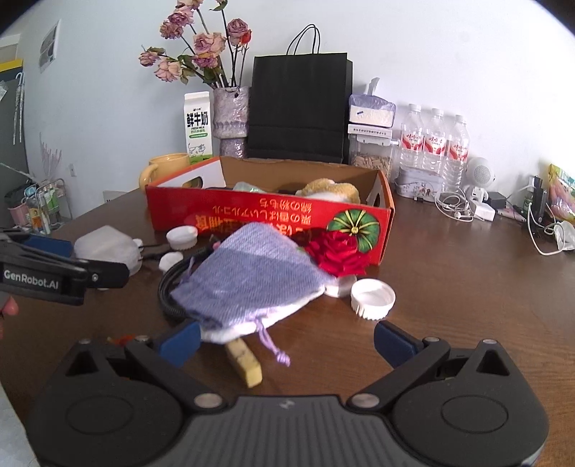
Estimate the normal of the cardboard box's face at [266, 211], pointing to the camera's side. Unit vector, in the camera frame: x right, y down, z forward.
(-0.26, 0.46, -0.85)

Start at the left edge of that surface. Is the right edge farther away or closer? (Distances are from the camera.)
Closer

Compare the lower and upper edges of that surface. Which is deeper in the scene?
Lower

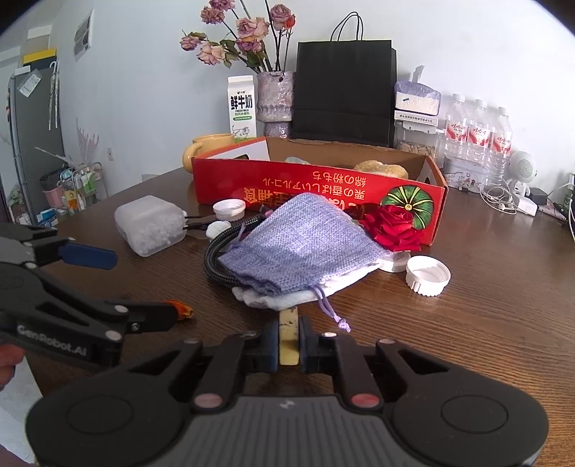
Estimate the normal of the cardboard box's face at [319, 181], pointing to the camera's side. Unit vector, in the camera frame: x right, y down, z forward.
(-0.39, 0.47, -0.79)

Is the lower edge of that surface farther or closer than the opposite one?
Farther

